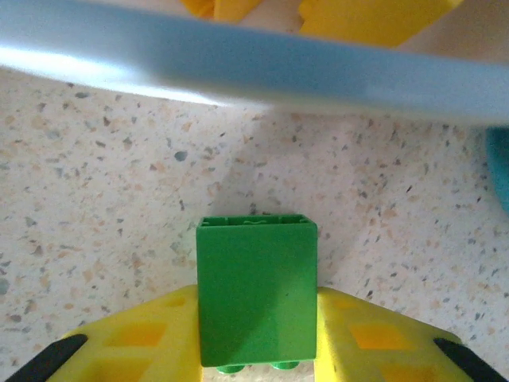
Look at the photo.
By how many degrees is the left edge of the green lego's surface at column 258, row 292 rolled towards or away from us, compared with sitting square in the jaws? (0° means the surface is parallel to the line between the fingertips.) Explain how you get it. Normal (right, down, forward): (0.06, 0.04, -1.00)
Line between the fingertips: (1.00, 0.00, -0.02)
Result: 5 deg towards.
